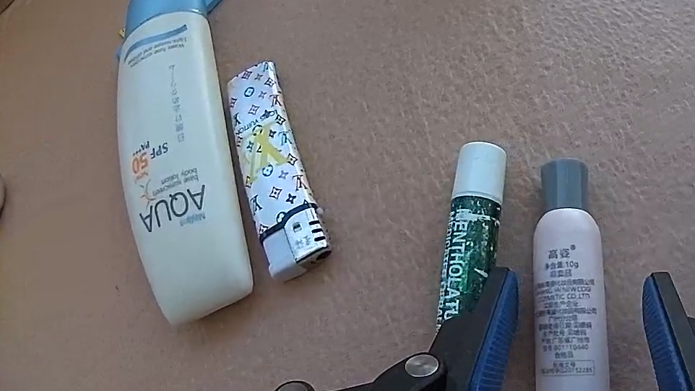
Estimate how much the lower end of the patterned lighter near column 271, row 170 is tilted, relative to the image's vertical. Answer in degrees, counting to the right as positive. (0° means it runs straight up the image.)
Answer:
15
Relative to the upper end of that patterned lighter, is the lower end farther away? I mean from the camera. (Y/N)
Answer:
N
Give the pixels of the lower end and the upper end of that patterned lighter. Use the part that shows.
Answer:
column 304, row 273 and column 249, row 65
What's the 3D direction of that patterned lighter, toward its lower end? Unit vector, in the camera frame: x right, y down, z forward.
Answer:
x=0.34, y=0.83, z=-0.44
